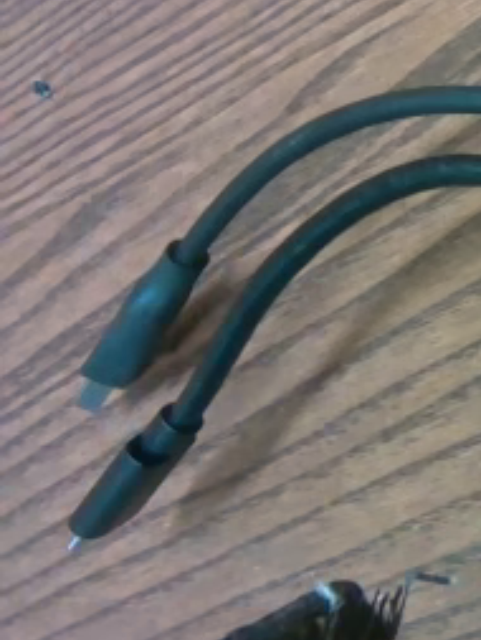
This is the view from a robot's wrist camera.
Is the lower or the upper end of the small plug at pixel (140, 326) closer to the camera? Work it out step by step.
Ends: upper (190, 250); lower (86, 407)
Axis, lower to upper (right, down, forward): [0.42, -0.72, -0.55]
Result: Upper.
